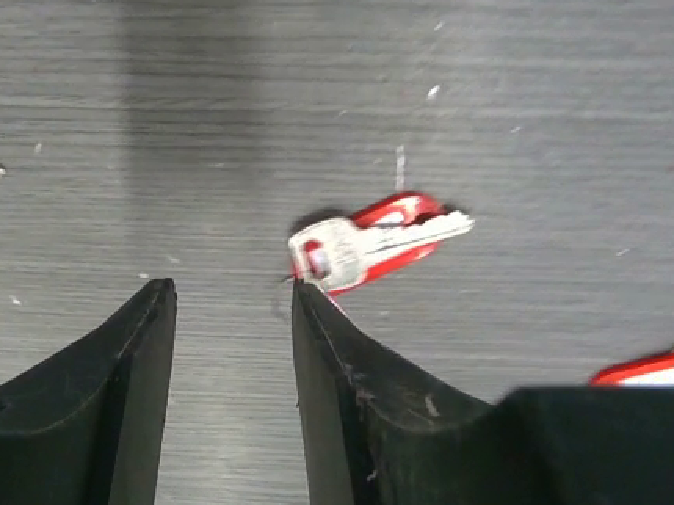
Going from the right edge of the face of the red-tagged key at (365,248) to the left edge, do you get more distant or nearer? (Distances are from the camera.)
nearer
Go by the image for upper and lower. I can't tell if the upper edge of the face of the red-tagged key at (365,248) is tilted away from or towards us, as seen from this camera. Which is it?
towards
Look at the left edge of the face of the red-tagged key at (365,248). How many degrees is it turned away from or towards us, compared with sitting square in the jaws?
away by 1°
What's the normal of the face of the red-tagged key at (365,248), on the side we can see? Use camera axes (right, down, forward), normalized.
[0.11, 0.46, -0.88]
